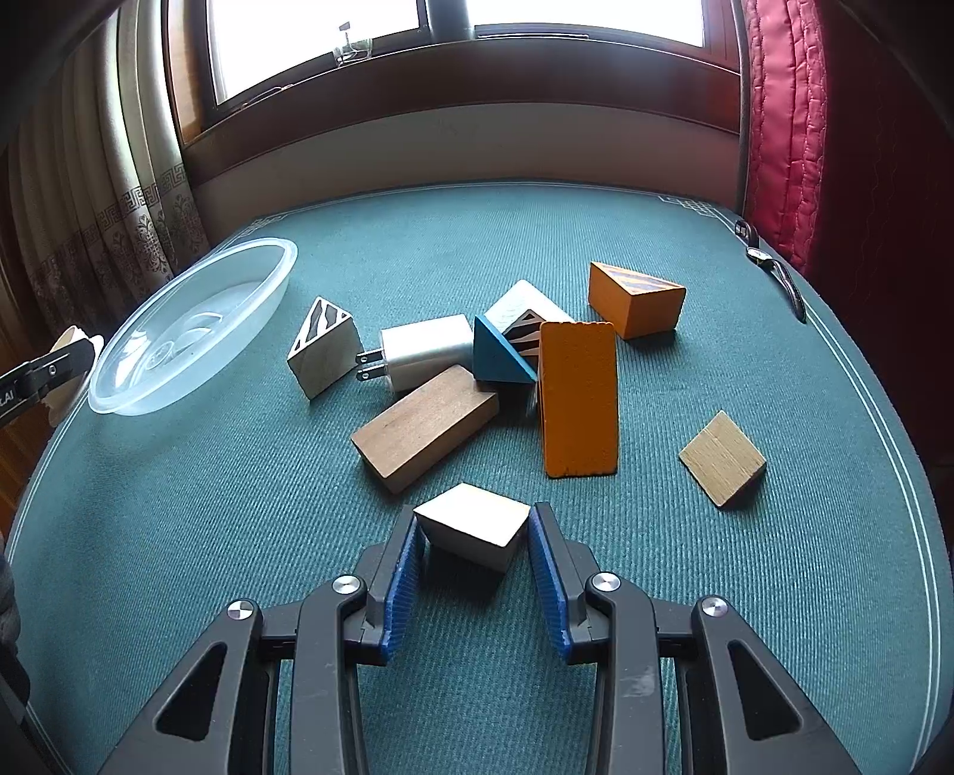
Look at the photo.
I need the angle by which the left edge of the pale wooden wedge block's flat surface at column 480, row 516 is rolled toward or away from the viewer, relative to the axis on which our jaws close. Toward the viewer by 5°.
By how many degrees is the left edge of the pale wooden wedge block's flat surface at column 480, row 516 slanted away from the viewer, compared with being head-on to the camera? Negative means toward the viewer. -9
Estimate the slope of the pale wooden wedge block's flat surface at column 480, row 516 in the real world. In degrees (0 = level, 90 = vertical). 32°.
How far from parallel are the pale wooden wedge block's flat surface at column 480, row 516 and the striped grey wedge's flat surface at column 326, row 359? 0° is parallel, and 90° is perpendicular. 77°.
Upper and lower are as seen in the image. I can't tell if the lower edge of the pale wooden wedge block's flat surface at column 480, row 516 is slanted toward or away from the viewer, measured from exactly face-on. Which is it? Toward the viewer.
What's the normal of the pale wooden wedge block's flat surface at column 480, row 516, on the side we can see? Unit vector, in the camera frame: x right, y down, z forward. [0.08, -0.97, -0.25]
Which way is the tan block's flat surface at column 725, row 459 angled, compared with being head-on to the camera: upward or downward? Upward.
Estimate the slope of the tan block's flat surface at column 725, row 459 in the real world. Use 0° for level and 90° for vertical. 42°.
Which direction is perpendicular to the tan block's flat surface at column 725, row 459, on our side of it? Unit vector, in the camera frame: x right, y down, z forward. [-0.68, -0.30, -0.67]
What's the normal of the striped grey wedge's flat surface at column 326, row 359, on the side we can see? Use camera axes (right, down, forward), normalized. [0.74, 0.43, -0.52]
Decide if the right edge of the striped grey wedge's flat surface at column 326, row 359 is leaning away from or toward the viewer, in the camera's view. Away from the viewer.
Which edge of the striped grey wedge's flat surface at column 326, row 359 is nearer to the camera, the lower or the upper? The upper edge.
